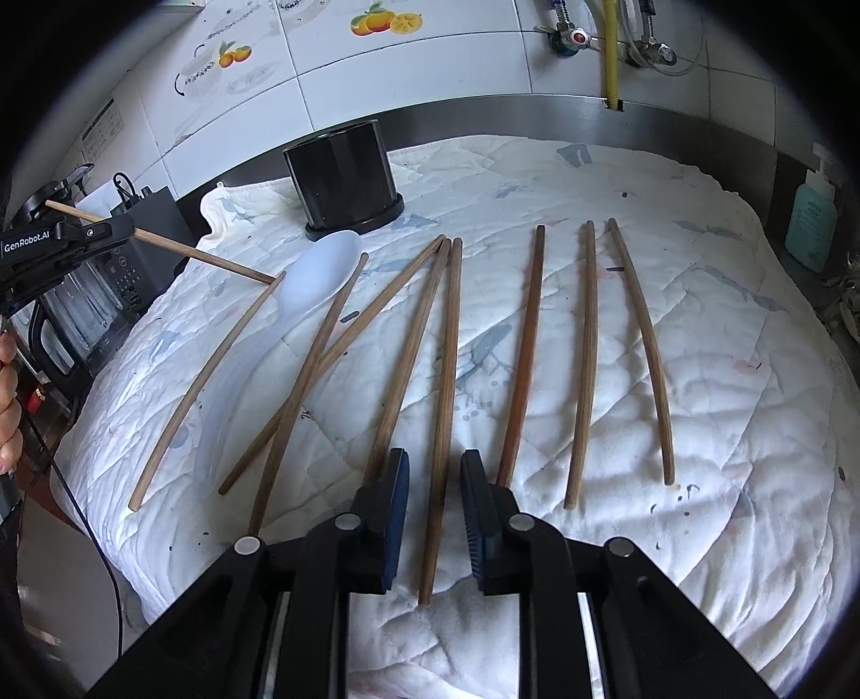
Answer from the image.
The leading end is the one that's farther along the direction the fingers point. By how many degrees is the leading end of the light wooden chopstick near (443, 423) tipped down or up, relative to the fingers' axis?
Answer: 35° up
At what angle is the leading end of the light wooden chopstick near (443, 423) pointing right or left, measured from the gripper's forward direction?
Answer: 7° right
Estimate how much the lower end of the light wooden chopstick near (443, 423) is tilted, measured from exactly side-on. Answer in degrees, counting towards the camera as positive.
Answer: 45
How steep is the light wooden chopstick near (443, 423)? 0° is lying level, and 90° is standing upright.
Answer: 1°
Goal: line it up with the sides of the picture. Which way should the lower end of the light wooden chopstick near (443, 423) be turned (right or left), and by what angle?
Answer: turn it 5° right
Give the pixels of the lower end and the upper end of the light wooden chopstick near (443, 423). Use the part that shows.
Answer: (426, 606) and (457, 238)
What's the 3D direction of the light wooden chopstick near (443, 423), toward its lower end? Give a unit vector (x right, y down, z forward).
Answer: [-0.10, 0.72, -0.69]
